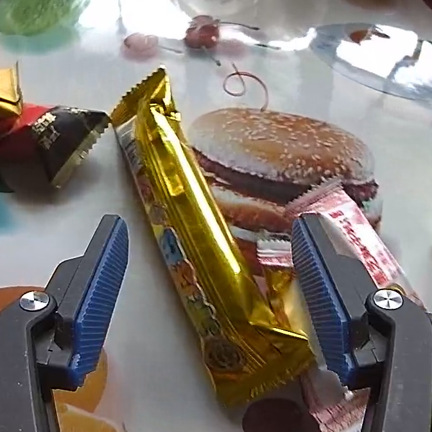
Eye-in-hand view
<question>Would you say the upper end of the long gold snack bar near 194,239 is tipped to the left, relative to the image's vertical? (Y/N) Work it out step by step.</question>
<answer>Ends: upper 128,81; lower 267,392
Result: Y</answer>
